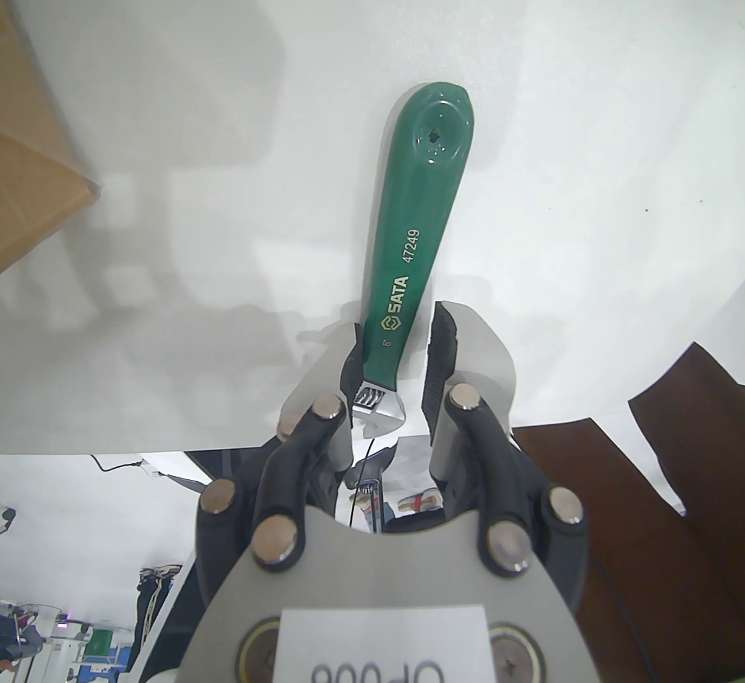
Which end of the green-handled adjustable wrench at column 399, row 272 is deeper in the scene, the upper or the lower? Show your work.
Ends: lower column 367, row 437; upper column 436, row 80
Axis, upper to lower (right, down, forward): x=-0.11, y=0.73, z=0.67
Result: Lower
